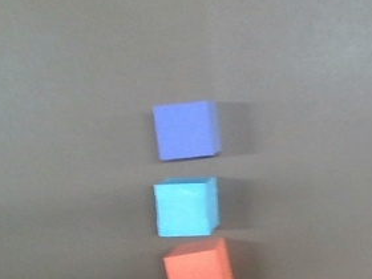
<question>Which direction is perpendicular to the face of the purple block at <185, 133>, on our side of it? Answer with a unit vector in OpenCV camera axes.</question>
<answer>[-0.24, 0.10, -0.97]</answer>
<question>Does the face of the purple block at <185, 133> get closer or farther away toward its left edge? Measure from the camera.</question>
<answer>Farther away</answer>
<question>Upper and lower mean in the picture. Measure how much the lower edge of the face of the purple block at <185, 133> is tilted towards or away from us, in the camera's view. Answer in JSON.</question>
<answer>{"direction": "away", "degrees": 5}</answer>
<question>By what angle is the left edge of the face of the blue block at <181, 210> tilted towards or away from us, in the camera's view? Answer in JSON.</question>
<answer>{"direction": "away", "degrees": 15}</answer>
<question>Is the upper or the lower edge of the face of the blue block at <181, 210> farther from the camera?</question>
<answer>Lower</answer>
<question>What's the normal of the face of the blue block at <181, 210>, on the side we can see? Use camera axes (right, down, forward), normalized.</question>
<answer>[-0.25, 0.08, -0.97]</answer>
